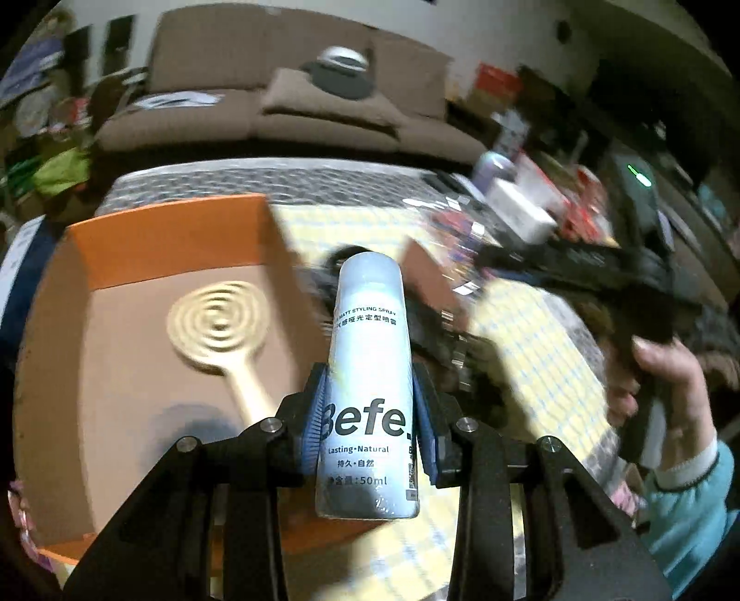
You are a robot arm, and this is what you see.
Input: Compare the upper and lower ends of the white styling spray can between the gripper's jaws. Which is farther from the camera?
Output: upper
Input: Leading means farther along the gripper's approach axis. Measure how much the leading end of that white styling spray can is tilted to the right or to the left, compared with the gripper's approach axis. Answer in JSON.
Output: {"direction": "right", "degrees": 2}
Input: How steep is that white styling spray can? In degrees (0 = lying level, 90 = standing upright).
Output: 3°
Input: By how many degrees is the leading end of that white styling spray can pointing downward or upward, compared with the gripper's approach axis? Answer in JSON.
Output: {"direction": "up", "degrees": 35}
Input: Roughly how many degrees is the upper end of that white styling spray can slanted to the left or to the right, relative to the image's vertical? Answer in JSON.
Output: {"direction": "right", "degrees": 1}
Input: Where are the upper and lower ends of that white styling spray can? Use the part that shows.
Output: (371, 252) and (365, 519)
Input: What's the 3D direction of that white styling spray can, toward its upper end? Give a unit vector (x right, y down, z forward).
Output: (0.02, -0.78, 0.63)
